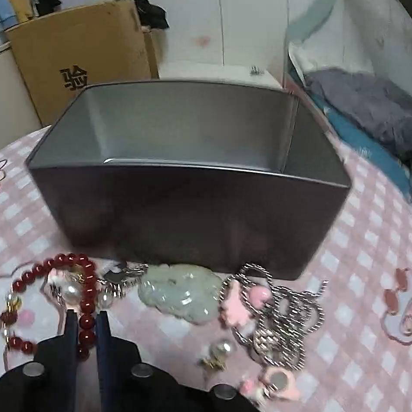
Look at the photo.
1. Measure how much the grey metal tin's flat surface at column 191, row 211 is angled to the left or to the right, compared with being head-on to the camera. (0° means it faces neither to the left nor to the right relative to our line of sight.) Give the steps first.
Normal (right, down, forward): (-0.02, 0.71, -0.71)
Result: 5° left
